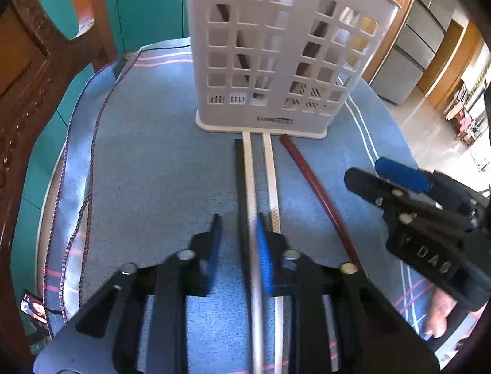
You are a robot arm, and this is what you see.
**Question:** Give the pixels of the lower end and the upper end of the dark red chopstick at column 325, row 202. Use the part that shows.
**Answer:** column 361, row 272 and column 282, row 135

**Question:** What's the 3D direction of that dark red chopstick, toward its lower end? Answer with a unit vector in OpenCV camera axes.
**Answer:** [0.43, 0.84, -0.32]

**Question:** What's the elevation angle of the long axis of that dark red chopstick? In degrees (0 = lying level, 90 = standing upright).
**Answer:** 2 degrees

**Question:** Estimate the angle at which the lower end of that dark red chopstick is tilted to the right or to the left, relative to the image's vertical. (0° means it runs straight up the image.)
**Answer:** to the right by 30 degrees

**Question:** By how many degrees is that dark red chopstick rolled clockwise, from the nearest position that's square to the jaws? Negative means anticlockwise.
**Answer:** -32

